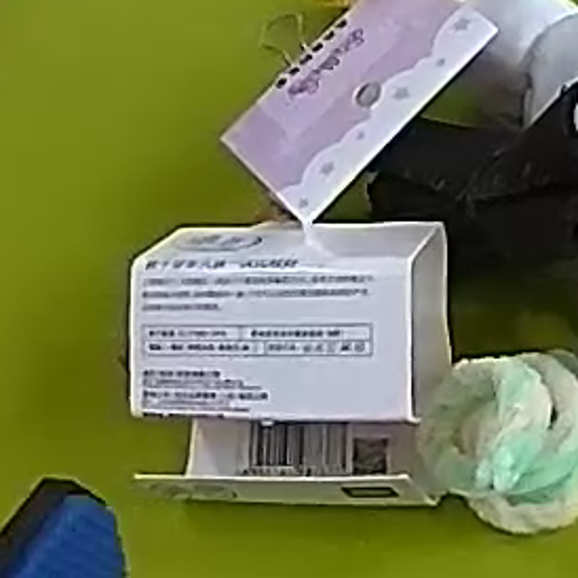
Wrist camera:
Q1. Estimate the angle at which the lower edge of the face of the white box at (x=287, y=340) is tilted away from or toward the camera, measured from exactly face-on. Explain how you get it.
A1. Normal (right, down, forward): [-0.37, -0.11, -0.92]
Result: 4 degrees toward.

